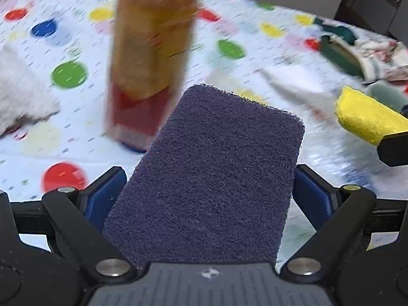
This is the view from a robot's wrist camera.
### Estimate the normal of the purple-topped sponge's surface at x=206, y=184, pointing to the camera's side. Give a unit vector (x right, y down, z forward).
x=0.13, y=-0.58, z=-0.81

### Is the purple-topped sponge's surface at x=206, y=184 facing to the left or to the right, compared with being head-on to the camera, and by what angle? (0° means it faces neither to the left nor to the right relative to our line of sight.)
Right by 9°.

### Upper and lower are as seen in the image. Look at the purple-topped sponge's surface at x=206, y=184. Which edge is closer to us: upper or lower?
Lower.

